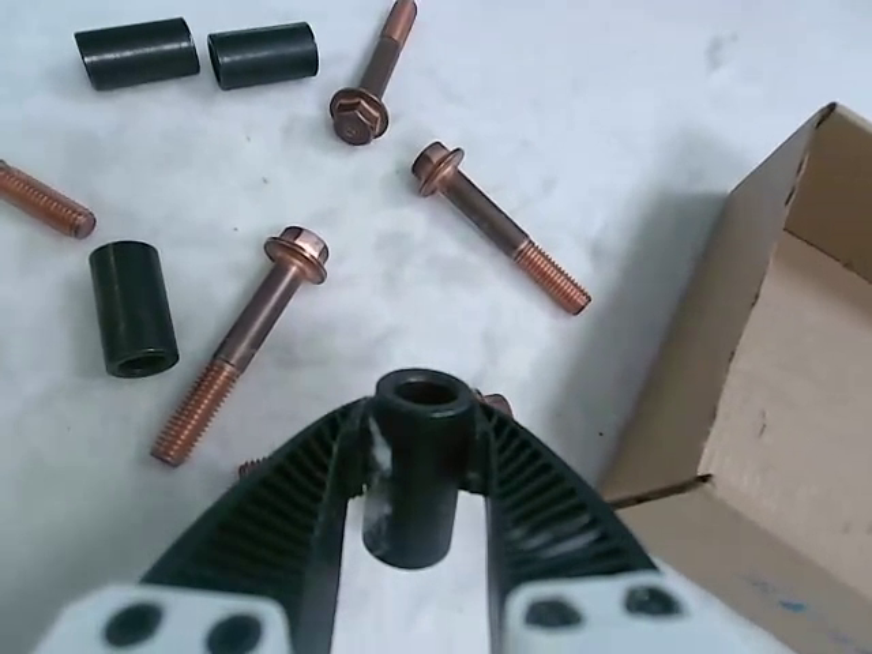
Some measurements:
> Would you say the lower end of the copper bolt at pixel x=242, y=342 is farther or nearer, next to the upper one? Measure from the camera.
Nearer
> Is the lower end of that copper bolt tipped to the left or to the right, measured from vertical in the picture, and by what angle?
Left by 33 deg
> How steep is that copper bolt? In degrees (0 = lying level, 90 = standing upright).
5 deg
